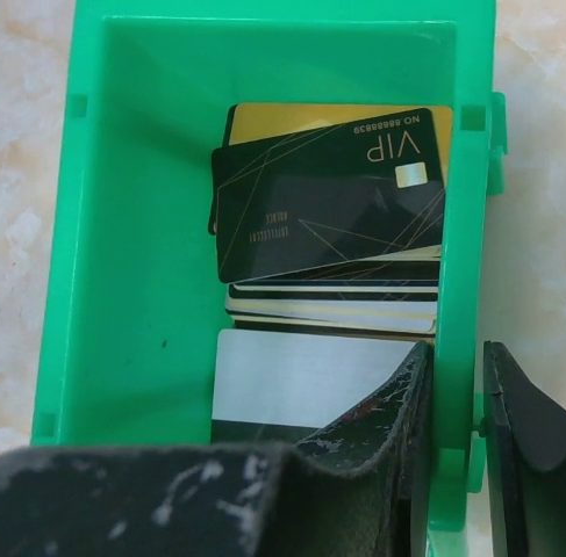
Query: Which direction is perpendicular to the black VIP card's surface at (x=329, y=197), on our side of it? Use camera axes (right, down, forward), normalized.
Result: (-0.43, -0.04, -0.90)
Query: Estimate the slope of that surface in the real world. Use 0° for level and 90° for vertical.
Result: 0 deg
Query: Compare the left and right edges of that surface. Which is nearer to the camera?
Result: the right edge
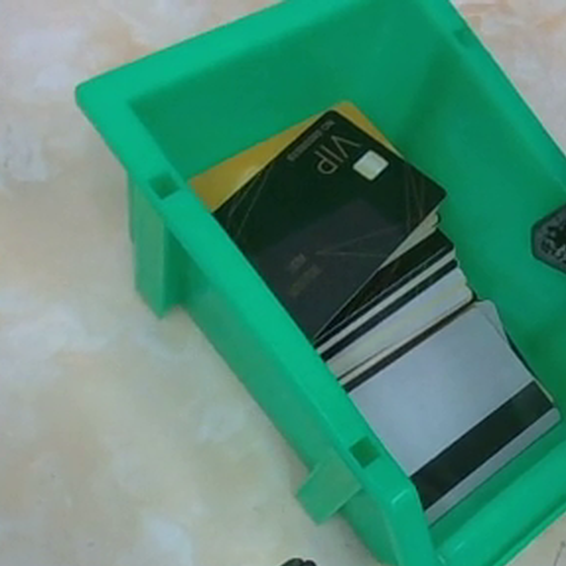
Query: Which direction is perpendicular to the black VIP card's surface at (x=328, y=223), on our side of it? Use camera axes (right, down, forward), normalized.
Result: (0.10, -0.41, -0.91)
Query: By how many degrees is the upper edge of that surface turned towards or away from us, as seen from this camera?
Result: away from us by 28 deg
